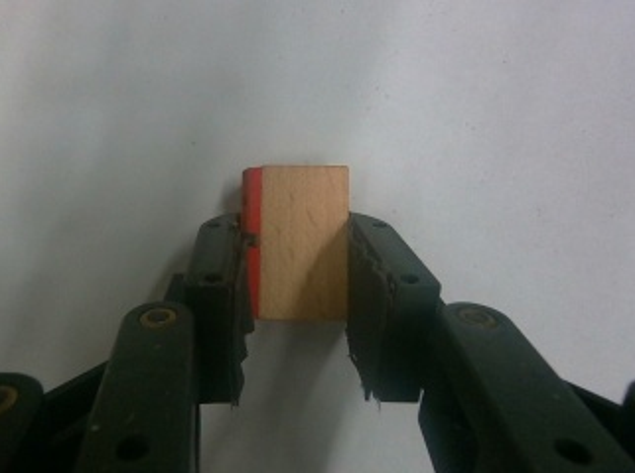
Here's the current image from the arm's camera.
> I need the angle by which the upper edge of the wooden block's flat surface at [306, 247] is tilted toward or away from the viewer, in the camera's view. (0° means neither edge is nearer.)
away from the viewer by 3°
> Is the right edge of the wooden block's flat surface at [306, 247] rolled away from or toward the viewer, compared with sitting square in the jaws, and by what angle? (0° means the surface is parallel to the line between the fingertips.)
away from the viewer by 1°
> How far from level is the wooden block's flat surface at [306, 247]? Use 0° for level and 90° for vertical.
2°
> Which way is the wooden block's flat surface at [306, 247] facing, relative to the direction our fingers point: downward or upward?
upward
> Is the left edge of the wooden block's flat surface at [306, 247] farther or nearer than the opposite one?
nearer
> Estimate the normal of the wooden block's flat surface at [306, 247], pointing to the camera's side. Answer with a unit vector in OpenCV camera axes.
[0.16, -0.08, -0.98]
